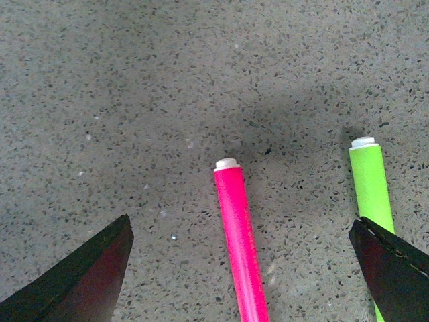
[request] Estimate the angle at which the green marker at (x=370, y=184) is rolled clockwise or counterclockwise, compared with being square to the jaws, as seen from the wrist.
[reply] 11° counterclockwise.
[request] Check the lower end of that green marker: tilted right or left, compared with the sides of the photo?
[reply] Right.
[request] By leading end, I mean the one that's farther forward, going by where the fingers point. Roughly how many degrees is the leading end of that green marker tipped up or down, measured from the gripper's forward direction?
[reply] 54° up.
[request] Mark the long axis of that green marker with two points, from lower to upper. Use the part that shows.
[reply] (x=380, y=233) and (x=361, y=137)
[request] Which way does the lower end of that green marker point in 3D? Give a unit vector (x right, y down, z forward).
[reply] x=0.14, y=0.98, z=-0.12
